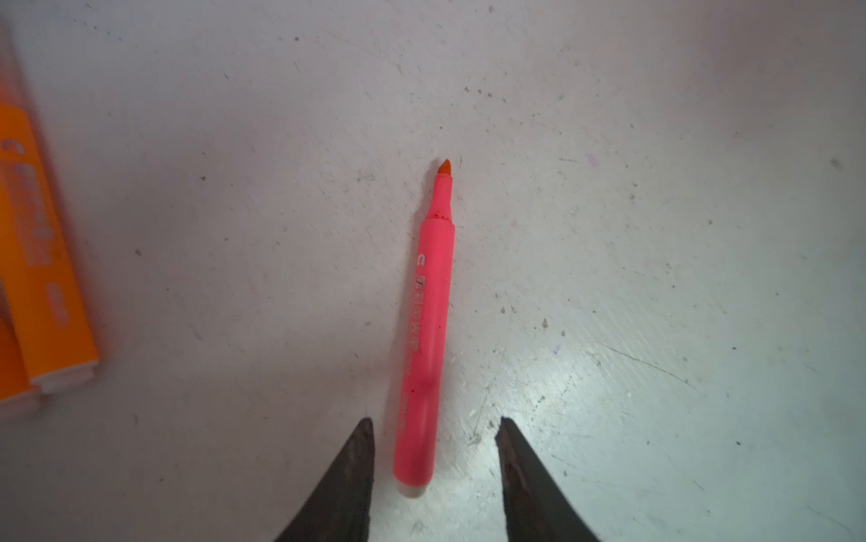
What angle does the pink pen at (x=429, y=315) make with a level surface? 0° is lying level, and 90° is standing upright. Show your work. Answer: Ends: lower (x=409, y=496); upper (x=446, y=160)
Axis, upper to lower (right, down, forward): [-0.12, 0.99, -0.10]
Up: [0.12, -0.10, -0.99]
Result: 1°
